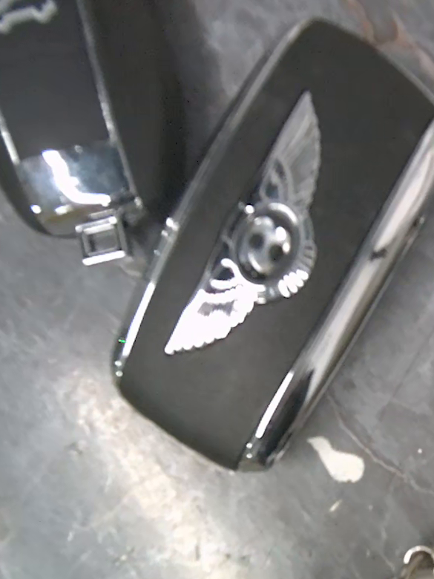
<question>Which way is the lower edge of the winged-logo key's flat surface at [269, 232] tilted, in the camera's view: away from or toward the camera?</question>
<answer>Toward the camera.</answer>
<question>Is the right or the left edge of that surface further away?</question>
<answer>The left edge.</answer>
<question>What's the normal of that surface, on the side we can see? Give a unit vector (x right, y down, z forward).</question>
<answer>(-0.34, -0.17, -0.93)</answer>
